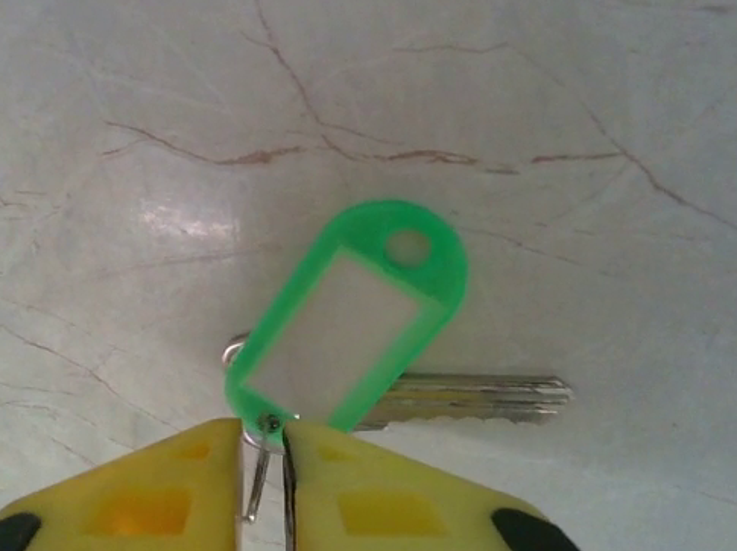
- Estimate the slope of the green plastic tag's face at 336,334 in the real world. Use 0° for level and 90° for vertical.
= 3 degrees
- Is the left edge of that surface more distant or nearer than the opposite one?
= more distant
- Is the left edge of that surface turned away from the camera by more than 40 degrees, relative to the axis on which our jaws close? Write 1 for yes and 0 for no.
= 0
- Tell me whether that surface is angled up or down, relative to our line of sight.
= down
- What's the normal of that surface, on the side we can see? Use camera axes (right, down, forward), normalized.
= (-0.13, 0.45, -0.89)
